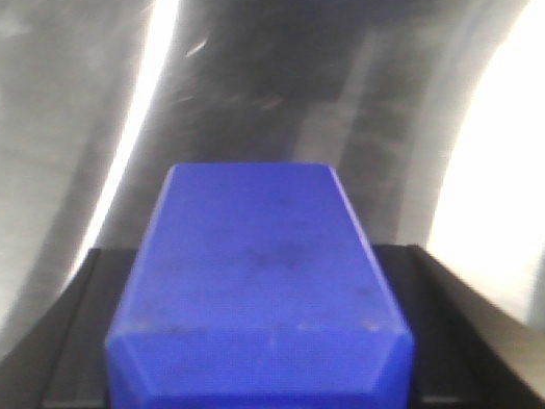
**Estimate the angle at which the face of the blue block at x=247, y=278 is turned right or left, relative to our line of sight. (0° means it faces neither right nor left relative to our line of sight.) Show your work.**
Normal (right, down, forward): (-0.01, -0.86, -0.51)
Result: Left by 3°.

